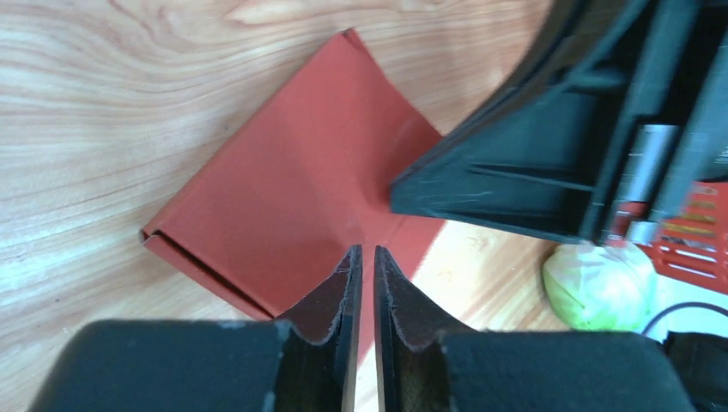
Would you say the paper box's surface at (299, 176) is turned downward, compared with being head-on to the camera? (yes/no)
no
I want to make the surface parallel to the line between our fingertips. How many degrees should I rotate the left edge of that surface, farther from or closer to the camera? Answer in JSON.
{"turn": "farther", "degrees": 24}
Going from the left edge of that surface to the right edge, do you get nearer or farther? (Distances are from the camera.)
farther
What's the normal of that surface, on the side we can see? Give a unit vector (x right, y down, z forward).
[0.41, -0.14, -0.90]
